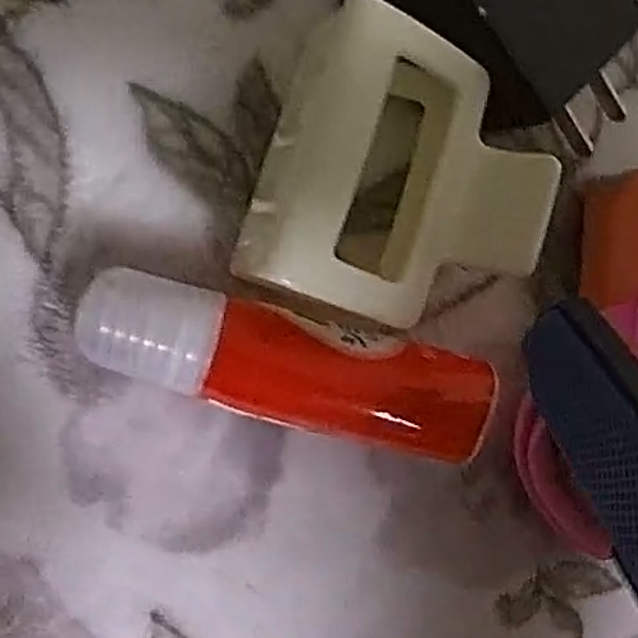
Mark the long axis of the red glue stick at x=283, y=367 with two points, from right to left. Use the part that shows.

x=488, y=423 and x=81, y=299

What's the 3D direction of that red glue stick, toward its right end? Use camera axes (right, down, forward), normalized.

(0.94, 0.30, 0.18)

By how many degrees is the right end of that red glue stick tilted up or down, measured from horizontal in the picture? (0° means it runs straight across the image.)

17° down.

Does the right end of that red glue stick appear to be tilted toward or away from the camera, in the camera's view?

Away from the camera.

